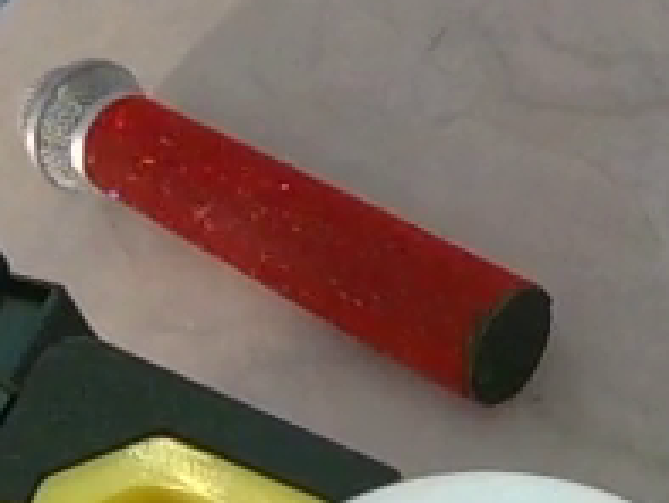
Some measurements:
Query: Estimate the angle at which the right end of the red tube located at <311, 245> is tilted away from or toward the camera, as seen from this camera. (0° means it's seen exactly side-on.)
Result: 40° toward.
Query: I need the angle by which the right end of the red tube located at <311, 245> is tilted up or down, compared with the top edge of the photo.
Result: 27° down.
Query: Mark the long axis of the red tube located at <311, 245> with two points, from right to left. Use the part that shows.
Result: <538, 362> and <86, 128>
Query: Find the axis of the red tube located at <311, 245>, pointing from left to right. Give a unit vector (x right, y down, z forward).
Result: (0.71, 0.37, -0.60)
